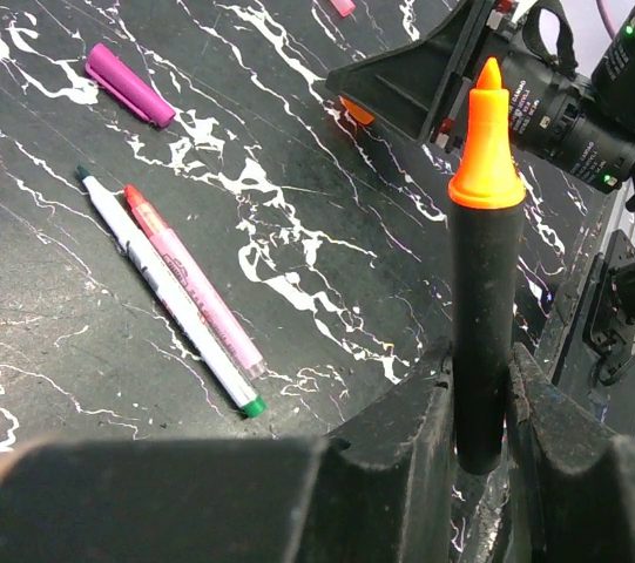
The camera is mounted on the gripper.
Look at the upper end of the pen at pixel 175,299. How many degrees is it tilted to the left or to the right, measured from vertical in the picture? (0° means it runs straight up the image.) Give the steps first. Ends: upper 80,166; lower 257,415
Result: 35 degrees to the left
